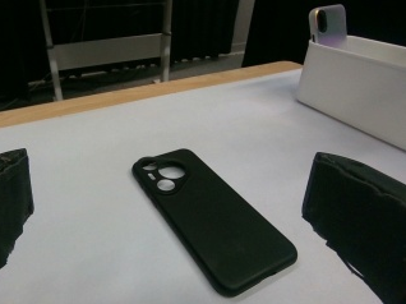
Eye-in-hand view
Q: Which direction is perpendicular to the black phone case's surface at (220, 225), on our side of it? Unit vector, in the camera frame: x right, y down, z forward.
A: [0.13, -0.81, -0.58]
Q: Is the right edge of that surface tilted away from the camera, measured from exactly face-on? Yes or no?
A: Yes.
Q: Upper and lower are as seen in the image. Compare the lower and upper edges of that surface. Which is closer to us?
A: The lower edge.
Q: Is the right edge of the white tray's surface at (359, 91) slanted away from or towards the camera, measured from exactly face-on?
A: Towards the camera.
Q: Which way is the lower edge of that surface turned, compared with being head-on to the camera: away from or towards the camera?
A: Away from the camera.
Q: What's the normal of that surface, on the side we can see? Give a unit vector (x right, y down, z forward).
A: [-0.81, 0.29, -0.51]
